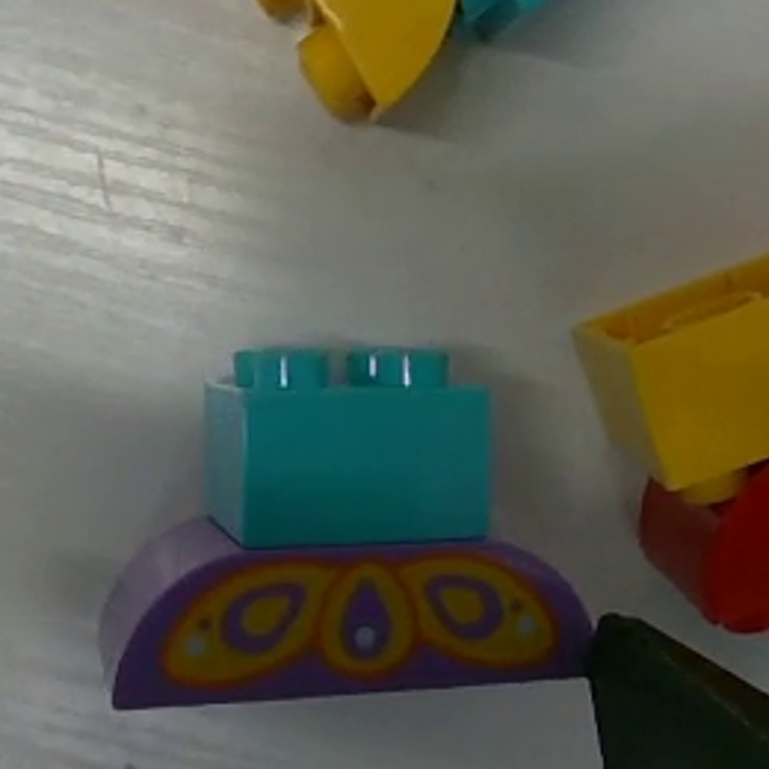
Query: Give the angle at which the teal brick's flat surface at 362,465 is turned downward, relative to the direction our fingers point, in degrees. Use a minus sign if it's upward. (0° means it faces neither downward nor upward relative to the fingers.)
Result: -43
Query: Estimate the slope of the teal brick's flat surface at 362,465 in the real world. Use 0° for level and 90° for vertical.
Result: 12°
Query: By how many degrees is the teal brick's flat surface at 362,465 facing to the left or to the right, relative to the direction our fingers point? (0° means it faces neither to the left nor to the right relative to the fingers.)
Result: to the right by 13°
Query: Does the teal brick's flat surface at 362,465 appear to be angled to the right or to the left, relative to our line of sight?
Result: to the right
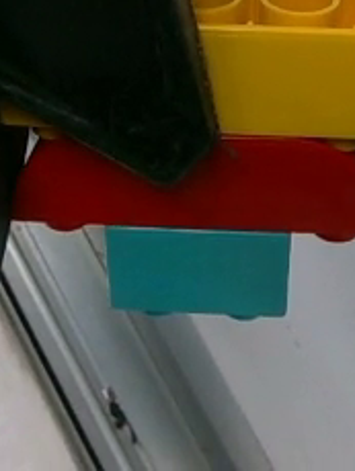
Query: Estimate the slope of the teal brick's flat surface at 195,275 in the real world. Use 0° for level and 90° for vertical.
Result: 36°
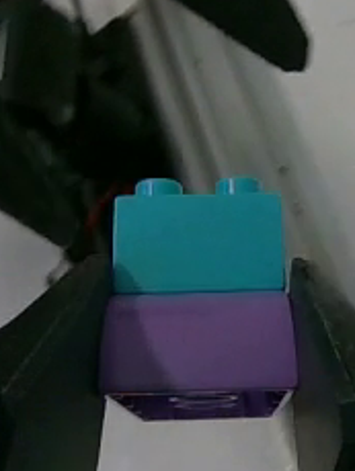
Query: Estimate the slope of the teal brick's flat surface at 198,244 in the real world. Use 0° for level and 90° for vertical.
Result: 34°
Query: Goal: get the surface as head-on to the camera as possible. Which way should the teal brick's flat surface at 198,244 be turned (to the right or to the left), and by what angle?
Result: turn it to the right by 3°
